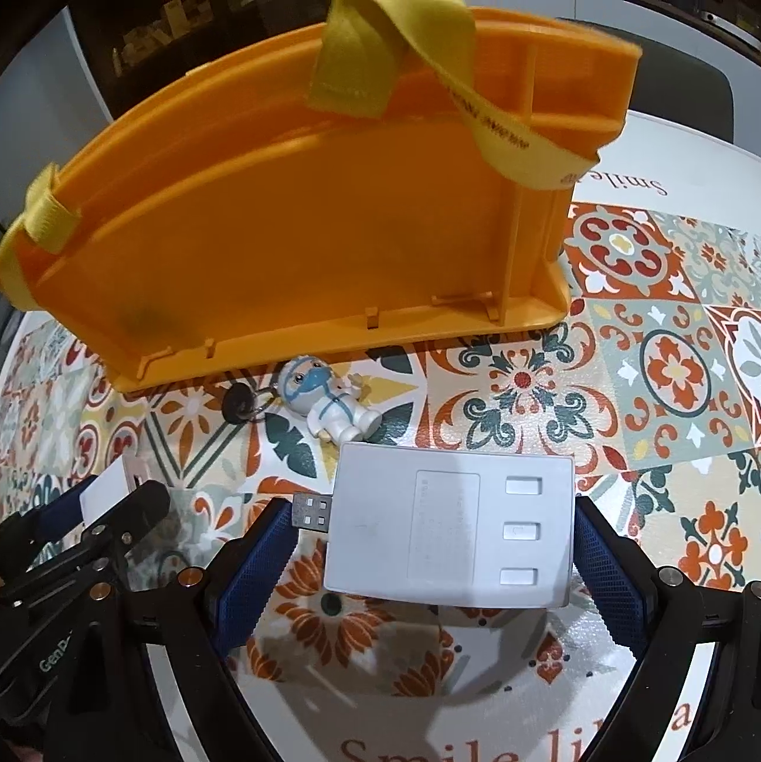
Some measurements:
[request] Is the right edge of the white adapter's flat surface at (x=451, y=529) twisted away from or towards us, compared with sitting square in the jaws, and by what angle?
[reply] towards us by 3 deg
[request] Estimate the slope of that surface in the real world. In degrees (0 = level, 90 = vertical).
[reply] 4 deg
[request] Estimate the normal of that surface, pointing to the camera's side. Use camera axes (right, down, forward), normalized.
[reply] x=-0.17, y=-0.39, z=-0.90
